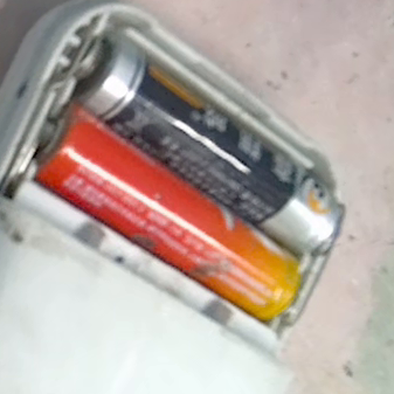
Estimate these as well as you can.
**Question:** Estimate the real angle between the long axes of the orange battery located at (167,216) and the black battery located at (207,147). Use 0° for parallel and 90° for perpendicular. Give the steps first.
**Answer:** Ends: right (295,298); left (51,141)
Axis, left to right (right, down, forward): x=0.67, y=0.45, z=0.59
Other ends: right (336,236); left (88,65)
Other axis, left to right: x=0.68, y=0.45, z=0.58
Result: 1°.

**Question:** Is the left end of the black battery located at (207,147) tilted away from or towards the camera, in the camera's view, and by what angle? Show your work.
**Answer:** Ends: left (88,65); right (336,236)
Axis, right to left (right, down, forward): x=-0.68, y=-0.45, z=-0.58
Result: 35° towards the camera.

